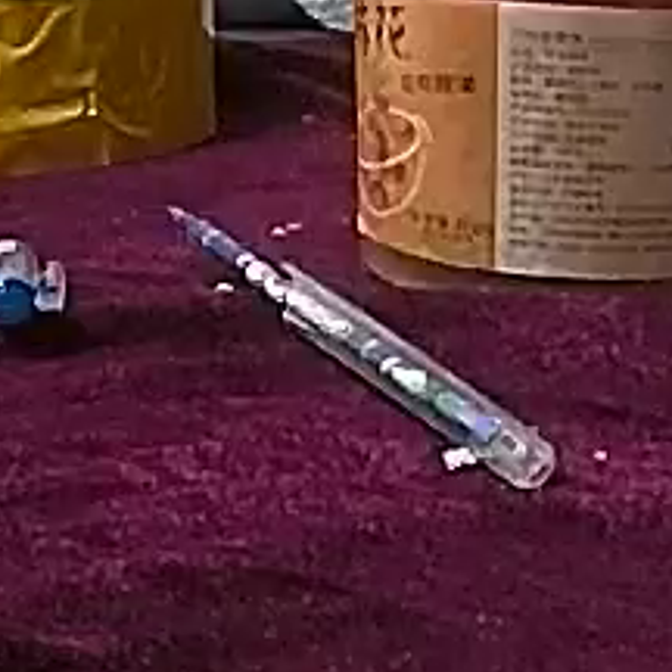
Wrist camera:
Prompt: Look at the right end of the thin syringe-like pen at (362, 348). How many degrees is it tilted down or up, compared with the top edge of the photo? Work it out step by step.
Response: Ends: right (550, 486); left (170, 219)
Result: down by 35°

